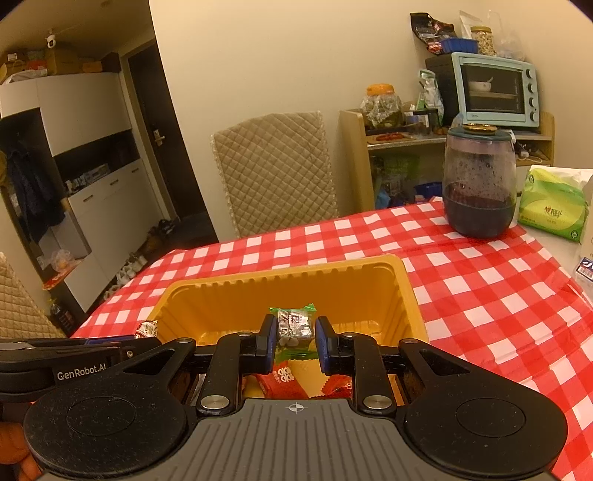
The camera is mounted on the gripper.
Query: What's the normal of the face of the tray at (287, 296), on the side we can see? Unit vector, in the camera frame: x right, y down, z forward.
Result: [-0.17, 0.25, -0.95]
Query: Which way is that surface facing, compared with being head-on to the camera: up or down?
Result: down
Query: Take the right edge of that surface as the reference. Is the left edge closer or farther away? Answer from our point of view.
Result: farther away
